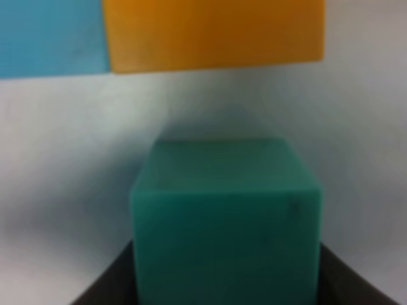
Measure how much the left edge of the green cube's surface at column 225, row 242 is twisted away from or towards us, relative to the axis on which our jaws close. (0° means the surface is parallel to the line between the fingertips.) Away from us by 2 deg.
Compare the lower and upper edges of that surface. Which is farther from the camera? The lower edge.
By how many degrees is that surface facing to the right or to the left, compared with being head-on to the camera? To the right by 3 deg.
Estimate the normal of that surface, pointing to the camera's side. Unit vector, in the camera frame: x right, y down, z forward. (0.00, 0.27, -0.96)
